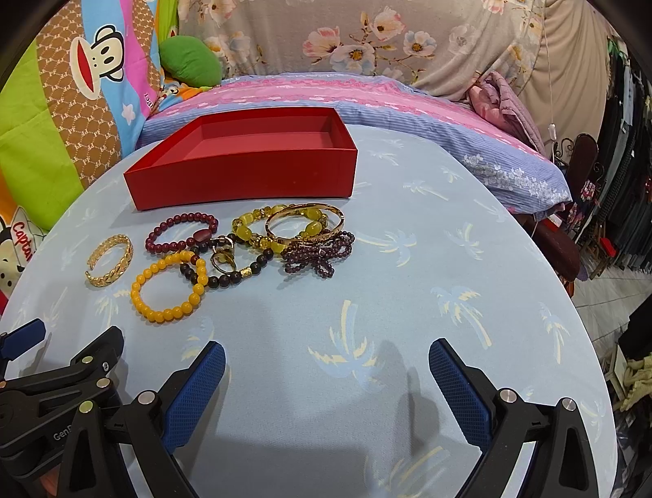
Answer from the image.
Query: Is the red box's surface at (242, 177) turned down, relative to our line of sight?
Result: yes
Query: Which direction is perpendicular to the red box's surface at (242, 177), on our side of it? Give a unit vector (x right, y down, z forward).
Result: (0.06, 0.69, -0.72)
